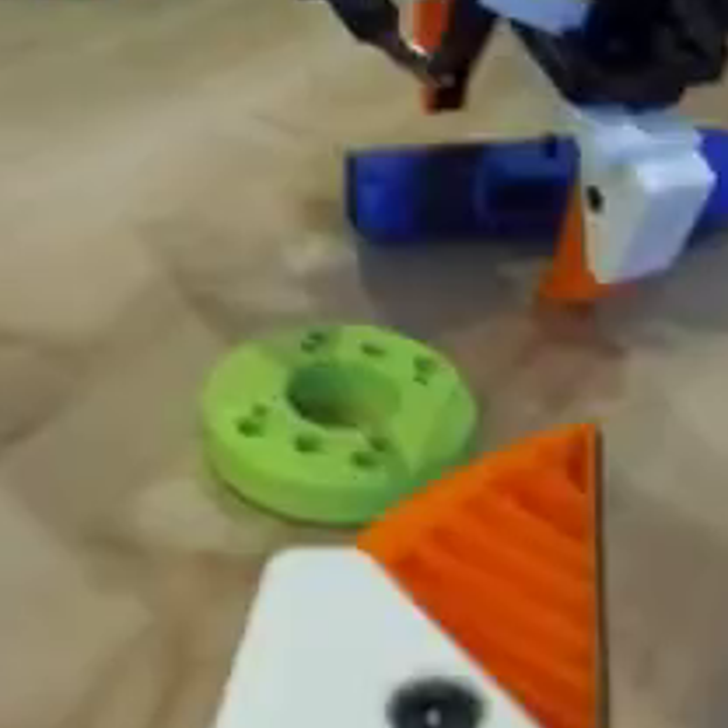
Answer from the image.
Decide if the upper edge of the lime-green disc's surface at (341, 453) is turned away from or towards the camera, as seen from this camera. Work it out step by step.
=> Normal (right, down, forward): (0.05, -0.81, -0.59)
Result: Away.
